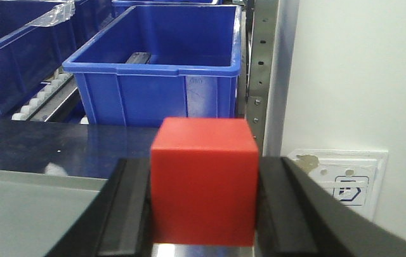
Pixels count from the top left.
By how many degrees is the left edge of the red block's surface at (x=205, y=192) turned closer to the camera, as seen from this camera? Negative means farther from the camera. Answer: 6
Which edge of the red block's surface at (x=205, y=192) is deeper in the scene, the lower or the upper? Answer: lower
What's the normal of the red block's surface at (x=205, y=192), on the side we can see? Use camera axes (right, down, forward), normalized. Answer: (0.07, 0.48, -0.87)
